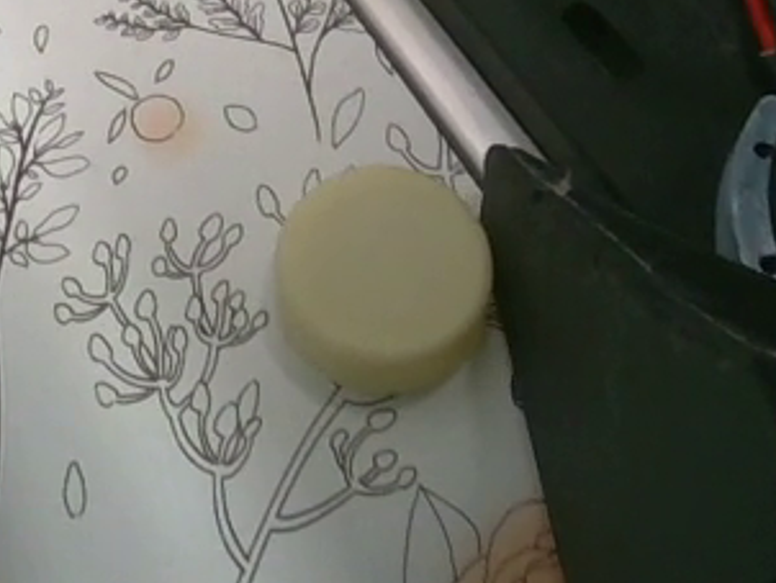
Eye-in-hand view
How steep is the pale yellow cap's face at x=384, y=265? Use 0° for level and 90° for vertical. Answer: 2 deg
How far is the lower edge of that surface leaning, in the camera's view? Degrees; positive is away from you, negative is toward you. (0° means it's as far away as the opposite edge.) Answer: -21
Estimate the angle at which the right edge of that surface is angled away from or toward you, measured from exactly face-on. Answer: Away from me by 1 deg
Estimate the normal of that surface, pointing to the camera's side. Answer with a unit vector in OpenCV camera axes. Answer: [0.02, -0.34, -0.94]
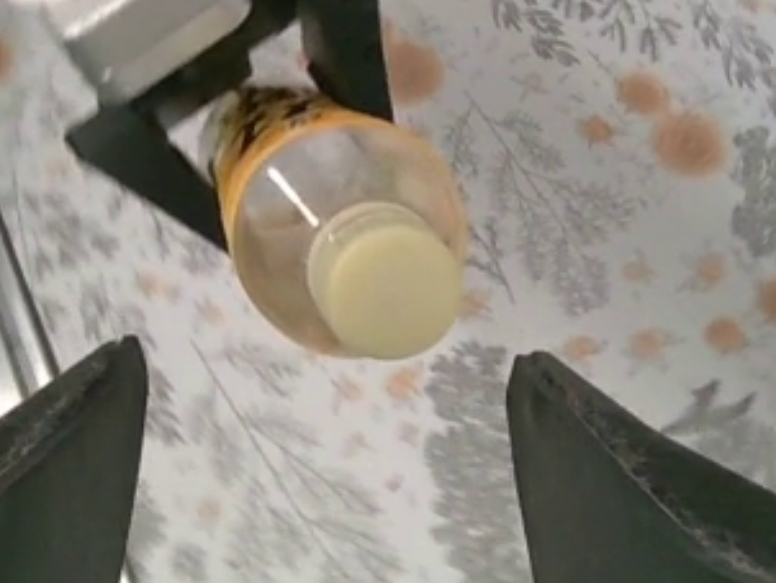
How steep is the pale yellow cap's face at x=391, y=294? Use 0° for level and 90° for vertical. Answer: 36 deg
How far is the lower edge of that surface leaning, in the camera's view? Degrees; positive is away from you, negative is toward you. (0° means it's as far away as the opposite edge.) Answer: 13
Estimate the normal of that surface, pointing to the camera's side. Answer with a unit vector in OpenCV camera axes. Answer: [0.22, 0.22, -0.95]
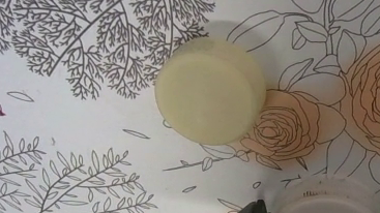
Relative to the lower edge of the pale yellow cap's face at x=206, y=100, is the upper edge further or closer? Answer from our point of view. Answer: Closer
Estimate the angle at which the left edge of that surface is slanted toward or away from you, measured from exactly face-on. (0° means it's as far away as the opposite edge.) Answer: Away from me by 16 deg
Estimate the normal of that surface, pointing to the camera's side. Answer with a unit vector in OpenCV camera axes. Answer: [-0.27, 0.43, -0.86]
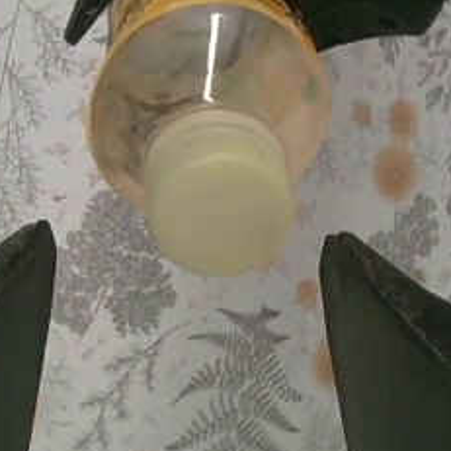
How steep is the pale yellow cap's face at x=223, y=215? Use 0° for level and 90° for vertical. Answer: 33 deg
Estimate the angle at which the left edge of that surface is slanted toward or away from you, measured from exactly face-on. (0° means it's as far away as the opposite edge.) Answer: Toward me by 9 deg
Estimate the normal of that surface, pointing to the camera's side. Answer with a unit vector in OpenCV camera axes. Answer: [0.14, 0.52, -0.84]
